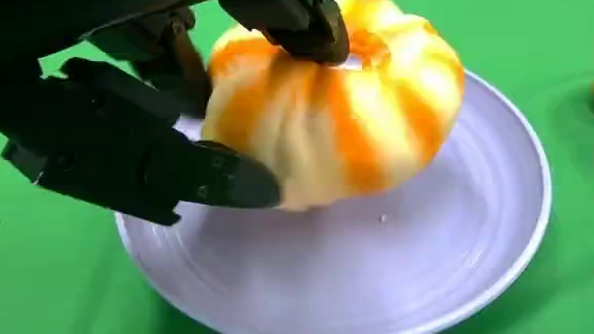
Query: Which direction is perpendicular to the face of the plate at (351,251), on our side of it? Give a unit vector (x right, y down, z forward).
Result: x=-0.08, y=-0.68, z=-0.72
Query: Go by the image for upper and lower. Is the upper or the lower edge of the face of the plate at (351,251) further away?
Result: upper
